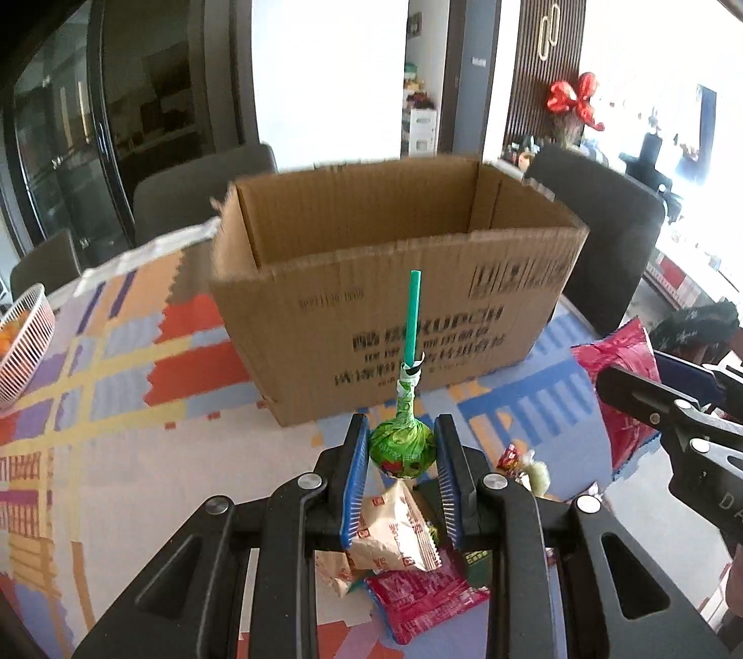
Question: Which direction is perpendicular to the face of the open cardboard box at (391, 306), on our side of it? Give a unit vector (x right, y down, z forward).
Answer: x=0.26, y=0.72, z=-0.64

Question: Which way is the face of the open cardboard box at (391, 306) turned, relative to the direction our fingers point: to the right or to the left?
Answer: right

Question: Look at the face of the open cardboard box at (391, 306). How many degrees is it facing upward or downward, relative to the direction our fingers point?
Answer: down by 37 degrees

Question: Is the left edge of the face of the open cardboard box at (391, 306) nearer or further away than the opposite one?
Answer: nearer

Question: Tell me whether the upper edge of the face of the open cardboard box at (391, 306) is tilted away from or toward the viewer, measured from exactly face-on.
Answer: toward

